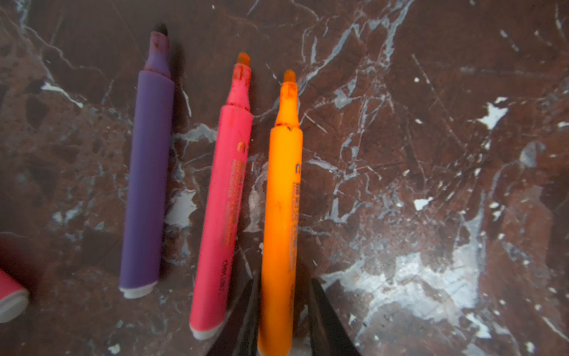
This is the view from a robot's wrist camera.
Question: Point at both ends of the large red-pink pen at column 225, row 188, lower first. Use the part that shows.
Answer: column 201, row 339 and column 246, row 54

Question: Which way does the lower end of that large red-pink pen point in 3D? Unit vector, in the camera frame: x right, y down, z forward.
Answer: x=-0.16, y=0.99, z=-0.01

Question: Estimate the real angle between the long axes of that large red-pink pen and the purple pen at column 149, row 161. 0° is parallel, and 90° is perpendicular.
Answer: 5°

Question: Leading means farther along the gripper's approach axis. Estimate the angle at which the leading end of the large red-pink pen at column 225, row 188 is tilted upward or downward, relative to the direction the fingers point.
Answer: 63° upward

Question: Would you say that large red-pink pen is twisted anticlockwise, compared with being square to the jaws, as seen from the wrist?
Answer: No

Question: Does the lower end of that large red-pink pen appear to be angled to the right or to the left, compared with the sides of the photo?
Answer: To the left

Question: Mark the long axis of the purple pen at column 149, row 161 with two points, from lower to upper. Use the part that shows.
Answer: column 138, row 297 and column 160, row 23

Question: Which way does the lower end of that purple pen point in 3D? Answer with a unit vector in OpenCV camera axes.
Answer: x=-0.08, y=1.00, z=-0.01

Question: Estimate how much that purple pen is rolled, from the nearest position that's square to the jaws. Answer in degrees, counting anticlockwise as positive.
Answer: -5

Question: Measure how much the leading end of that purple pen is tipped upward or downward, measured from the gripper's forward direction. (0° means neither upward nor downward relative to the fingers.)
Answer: 63° upward

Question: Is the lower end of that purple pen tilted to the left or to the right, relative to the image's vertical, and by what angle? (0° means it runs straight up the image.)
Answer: 5° to the left

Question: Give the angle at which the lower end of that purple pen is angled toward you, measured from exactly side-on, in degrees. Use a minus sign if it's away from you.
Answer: 2

